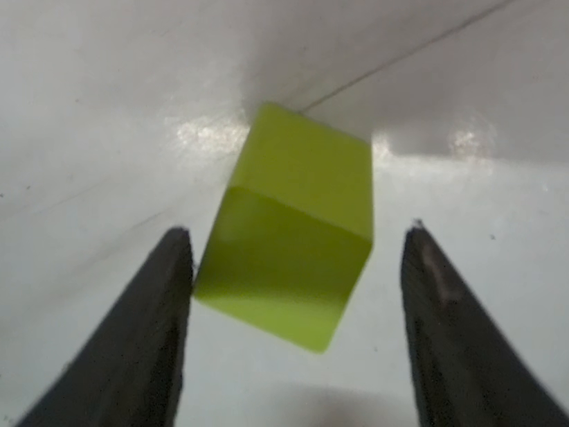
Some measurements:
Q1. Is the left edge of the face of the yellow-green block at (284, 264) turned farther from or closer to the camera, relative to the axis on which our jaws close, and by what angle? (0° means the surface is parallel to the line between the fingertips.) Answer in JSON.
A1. {"direction": "farther", "degrees": 7}

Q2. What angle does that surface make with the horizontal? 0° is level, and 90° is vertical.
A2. 4 degrees

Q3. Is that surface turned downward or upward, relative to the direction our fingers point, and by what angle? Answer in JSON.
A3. {"direction": "up", "degrees": 14}

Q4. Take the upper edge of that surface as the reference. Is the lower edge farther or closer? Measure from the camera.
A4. farther

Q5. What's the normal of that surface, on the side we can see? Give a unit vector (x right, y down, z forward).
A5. (-0.14, 0.59, -0.80)

